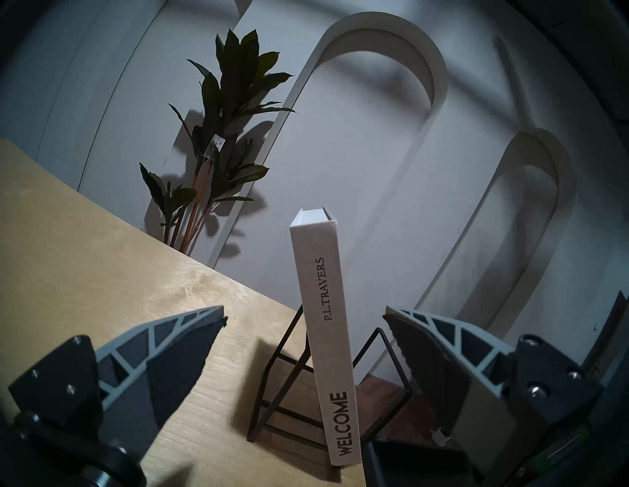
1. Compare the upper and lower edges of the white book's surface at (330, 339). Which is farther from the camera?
The lower edge.
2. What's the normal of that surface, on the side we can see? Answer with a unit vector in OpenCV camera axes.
(-0.01, 0.21, -0.98)
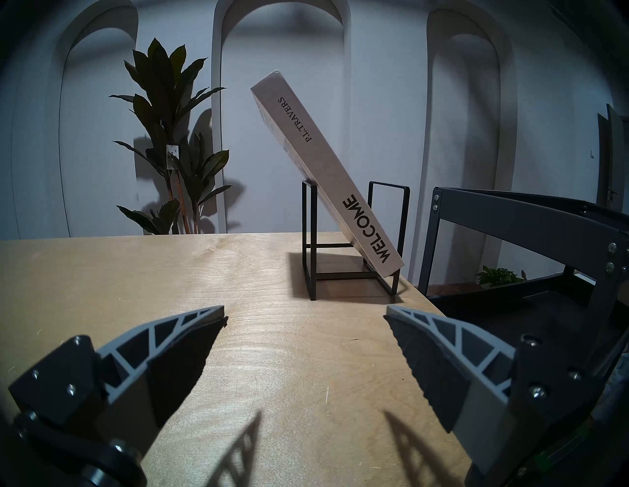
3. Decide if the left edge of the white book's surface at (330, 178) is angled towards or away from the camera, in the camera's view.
Towards the camera.
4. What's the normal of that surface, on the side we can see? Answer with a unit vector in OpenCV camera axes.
(0.11, 0.31, -0.94)
